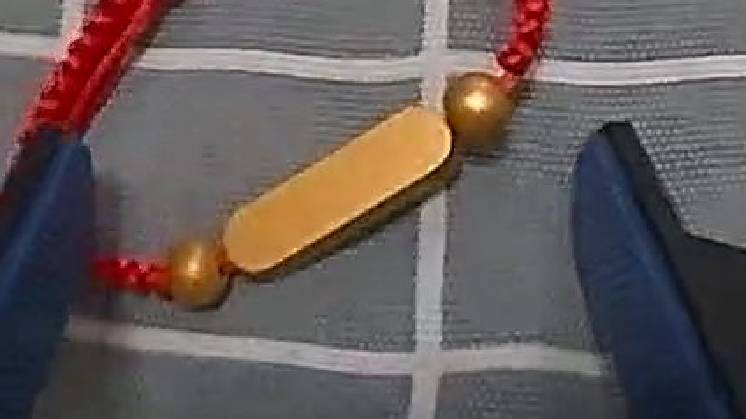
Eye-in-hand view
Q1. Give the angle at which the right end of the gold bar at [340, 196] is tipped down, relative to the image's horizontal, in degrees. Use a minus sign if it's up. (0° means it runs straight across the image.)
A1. -31

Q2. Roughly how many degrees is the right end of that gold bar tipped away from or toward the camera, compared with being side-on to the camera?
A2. 0°.

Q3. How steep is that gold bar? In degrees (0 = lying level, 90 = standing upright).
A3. 3°.

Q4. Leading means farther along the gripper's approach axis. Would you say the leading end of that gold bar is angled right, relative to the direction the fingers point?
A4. Yes.

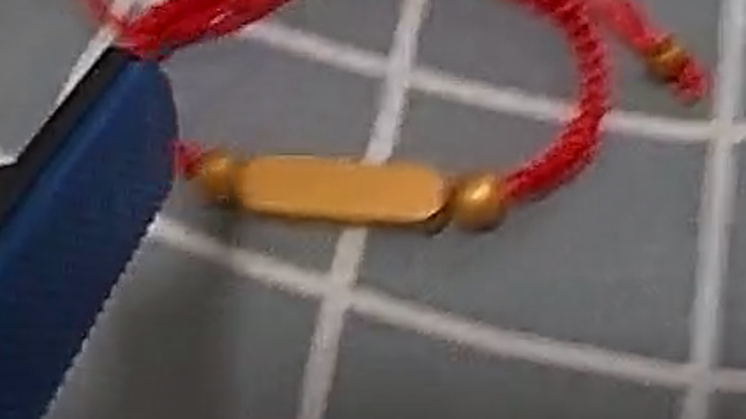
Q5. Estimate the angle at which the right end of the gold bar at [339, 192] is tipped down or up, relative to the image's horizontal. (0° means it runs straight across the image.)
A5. Down by 4°.

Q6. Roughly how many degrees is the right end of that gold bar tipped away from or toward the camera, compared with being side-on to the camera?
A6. Toward by 14°.

